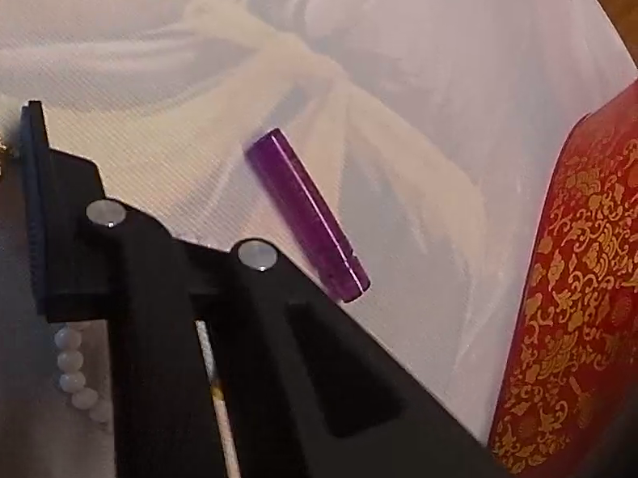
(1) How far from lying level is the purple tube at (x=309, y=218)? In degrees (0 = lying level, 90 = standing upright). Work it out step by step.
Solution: Ends: upper (x=259, y=139); lower (x=356, y=298)
Axis, lower to upper (right, down, forward): x=-0.53, y=-0.81, z=-0.25
Up: x=0.57, y=-0.09, z=-0.81
Result: 2 deg.
